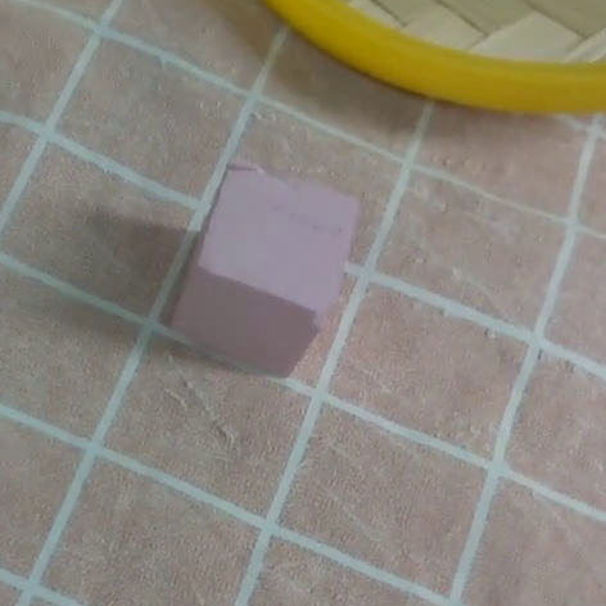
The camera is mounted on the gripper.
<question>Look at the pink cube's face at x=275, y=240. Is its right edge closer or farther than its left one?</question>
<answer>Farther.</answer>
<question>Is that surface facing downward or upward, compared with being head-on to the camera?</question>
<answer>Upward.</answer>
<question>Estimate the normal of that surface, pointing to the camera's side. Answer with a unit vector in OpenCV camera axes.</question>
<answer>[0.29, -0.48, -0.83]</answer>
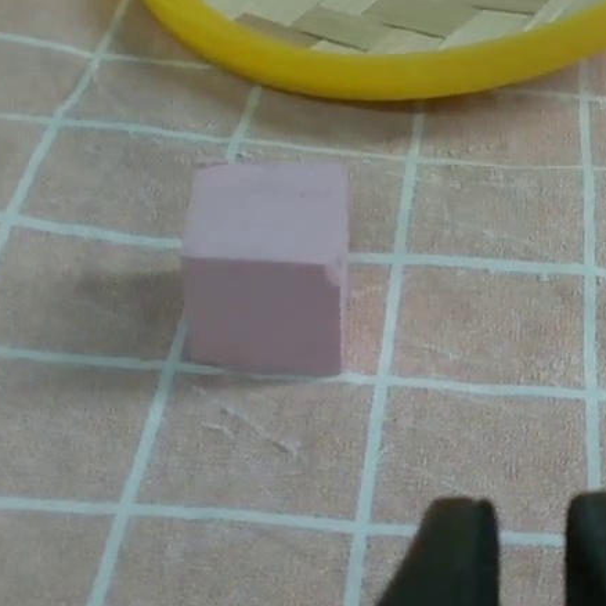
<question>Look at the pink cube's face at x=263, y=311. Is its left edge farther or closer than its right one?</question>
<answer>Farther.</answer>
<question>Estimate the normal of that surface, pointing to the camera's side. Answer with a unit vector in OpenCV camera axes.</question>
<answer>[-0.11, 0.69, -0.71]</answer>
